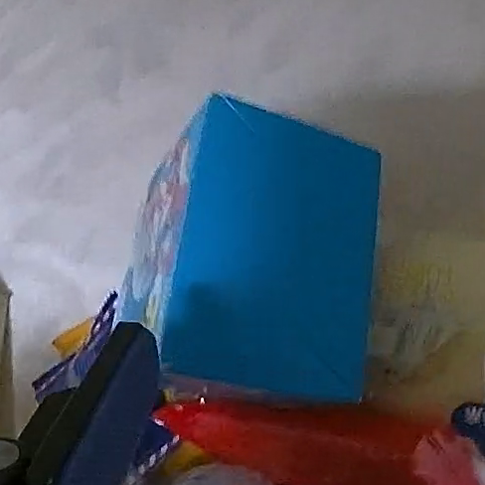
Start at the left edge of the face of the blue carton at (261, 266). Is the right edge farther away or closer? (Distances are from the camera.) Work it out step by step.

Normal (right, down, forward): x=0.22, y=-0.21, z=-0.95
Result: farther away

